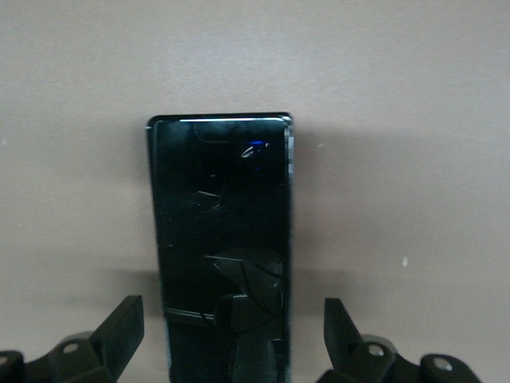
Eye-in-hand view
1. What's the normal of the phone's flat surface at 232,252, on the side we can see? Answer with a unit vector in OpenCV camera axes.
(-0.05, 0.21, -0.98)
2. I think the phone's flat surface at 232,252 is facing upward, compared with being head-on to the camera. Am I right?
no
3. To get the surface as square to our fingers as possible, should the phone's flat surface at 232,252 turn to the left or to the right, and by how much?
turn it 3 degrees right
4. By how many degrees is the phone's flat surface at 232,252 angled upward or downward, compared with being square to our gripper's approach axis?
6 degrees down
